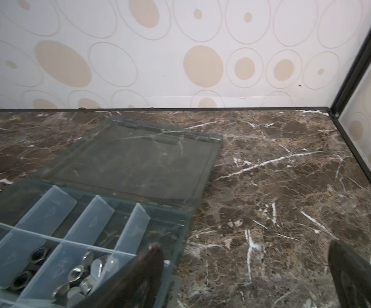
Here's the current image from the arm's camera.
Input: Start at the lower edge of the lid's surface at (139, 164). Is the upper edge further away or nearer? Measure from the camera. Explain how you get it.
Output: Normal (right, down, forward): x=-0.19, y=-0.64, z=-0.74
Result: further away
